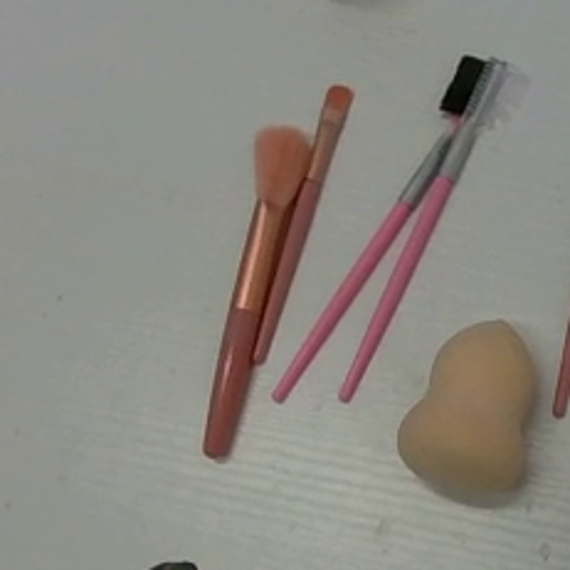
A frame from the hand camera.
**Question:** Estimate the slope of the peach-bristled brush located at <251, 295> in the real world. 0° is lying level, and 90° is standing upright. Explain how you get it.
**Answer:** Ends: upper <290, 127>; lower <213, 458>
Axis, lower to upper (right, down, forward): (0.22, -0.94, 0.25)
Up: (-0.27, -0.35, -0.90)
Result: 2 degrees.

